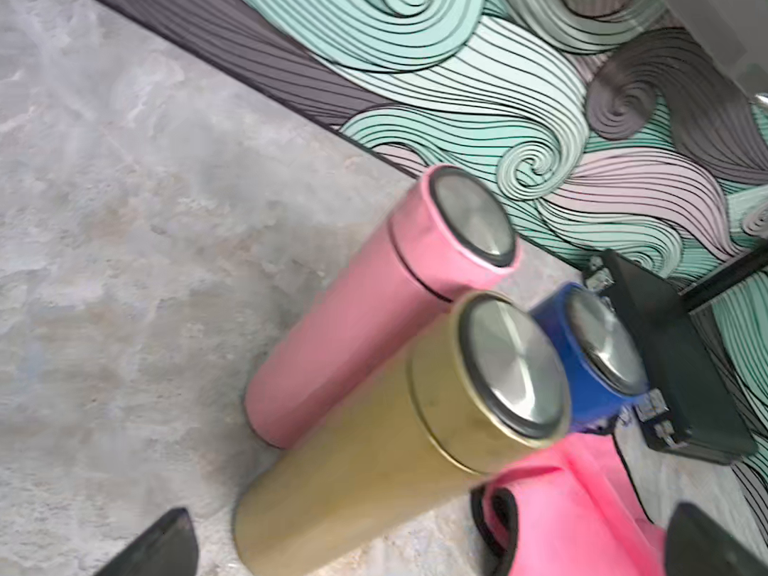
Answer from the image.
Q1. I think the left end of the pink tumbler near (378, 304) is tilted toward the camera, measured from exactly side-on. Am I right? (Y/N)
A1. N

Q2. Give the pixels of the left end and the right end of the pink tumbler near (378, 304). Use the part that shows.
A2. (253, 428) and (491, 193)

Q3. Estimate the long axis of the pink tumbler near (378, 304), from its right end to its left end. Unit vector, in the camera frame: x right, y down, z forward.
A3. [-0.55, 0.52, 0.65]

